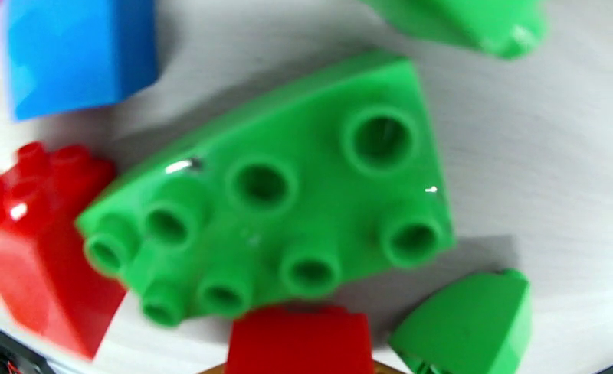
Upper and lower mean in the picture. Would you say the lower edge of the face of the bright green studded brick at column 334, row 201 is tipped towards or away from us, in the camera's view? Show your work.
Normal (right, down, forward): x=-0.03, y=0.42, z=-0.90
Result: Away.
